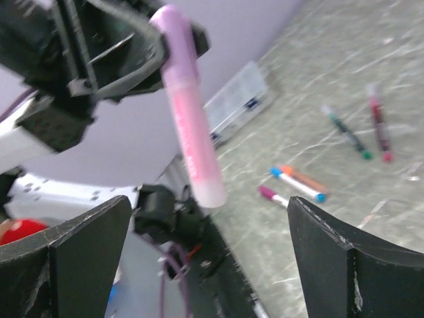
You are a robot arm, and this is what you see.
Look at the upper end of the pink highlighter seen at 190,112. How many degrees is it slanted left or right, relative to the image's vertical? 11 deg left
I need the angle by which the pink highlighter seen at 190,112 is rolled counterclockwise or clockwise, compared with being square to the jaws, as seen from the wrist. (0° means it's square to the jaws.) 13 deg counterclockwise
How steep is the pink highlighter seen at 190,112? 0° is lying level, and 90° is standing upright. 43 deg
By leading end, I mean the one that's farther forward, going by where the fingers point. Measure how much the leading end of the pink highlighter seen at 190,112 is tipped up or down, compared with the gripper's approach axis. 51 deg up
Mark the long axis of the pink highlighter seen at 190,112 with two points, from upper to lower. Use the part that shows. 168,4 and 209,208
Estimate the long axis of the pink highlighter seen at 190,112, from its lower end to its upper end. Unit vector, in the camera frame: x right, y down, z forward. x=-0.19, y=-0.97, z=-0.15
